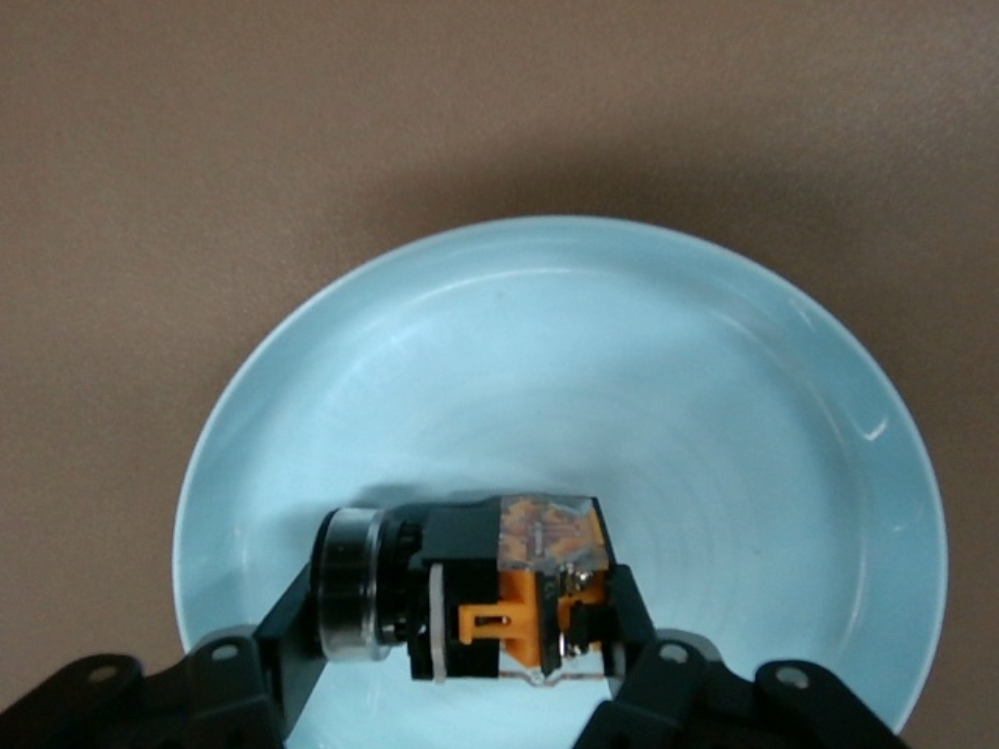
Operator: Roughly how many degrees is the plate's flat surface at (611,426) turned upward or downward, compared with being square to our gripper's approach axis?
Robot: 9 degrees down
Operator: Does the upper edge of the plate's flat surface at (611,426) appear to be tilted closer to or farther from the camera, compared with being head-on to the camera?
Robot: Closer
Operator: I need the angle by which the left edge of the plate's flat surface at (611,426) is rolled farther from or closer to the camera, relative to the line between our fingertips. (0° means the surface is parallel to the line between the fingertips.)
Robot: 2 degrees farther
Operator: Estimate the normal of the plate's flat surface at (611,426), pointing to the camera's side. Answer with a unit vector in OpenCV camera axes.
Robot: [-0.04, 0.23, -0.97]
